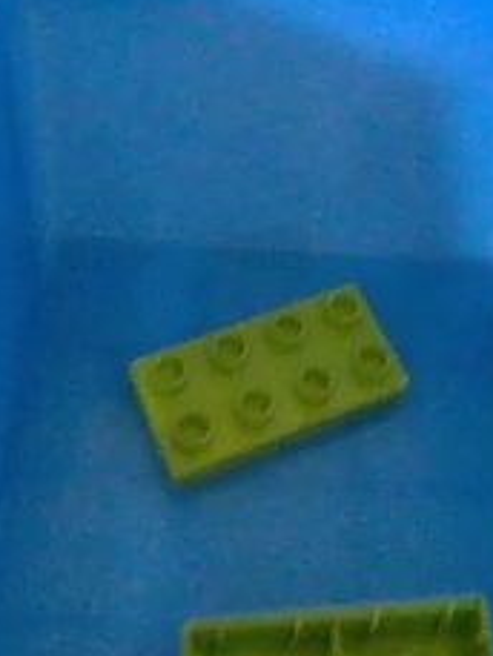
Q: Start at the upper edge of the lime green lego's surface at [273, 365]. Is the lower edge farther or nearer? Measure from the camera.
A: nearer
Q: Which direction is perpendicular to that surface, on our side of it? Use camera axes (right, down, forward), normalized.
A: [0.04, -0.44, -0.90]
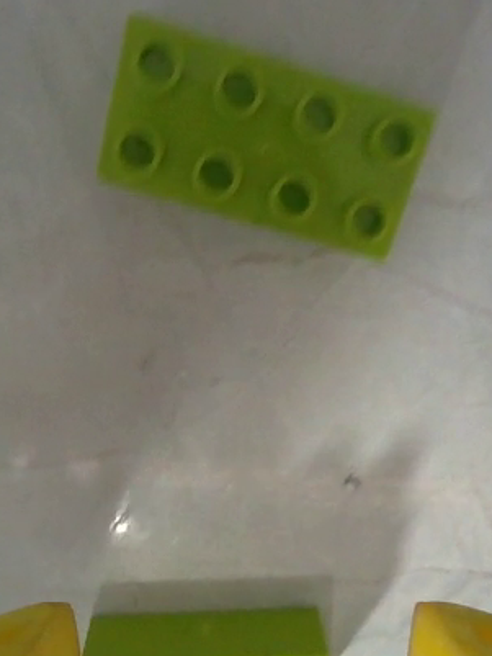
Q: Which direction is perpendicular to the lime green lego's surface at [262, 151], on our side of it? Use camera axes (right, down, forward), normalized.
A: [0.09, 0.19, -0.98]
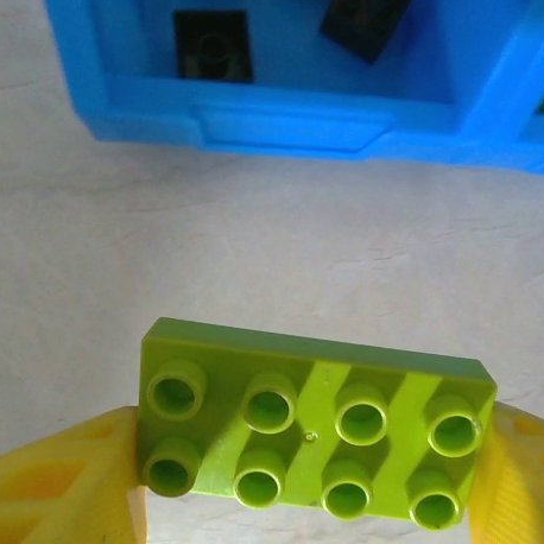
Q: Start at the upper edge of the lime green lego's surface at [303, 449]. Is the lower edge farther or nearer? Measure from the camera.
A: farther
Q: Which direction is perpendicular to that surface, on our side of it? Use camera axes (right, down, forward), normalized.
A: [-0.06, 0.21, -0.98]
